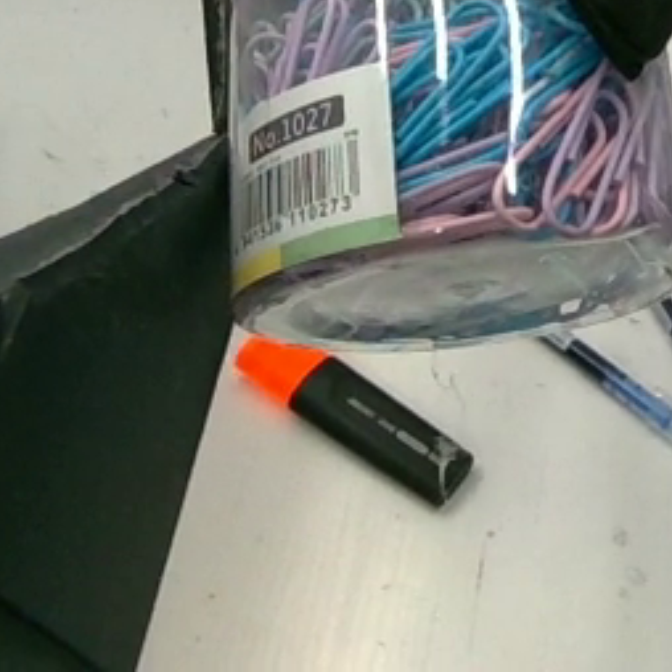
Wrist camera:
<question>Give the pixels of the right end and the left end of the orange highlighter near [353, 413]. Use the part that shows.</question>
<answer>[462, 484] and [246, 341]</answer>
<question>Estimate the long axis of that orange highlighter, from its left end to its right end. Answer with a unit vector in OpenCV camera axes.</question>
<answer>[0.76, 0.49, -0.42]</answer>
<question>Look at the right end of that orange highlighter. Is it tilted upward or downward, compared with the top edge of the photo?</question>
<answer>downward</answer>
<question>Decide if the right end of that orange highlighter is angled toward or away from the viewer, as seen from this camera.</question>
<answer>toward the viewer</answer>
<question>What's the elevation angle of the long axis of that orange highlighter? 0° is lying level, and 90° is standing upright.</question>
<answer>2°</answer>
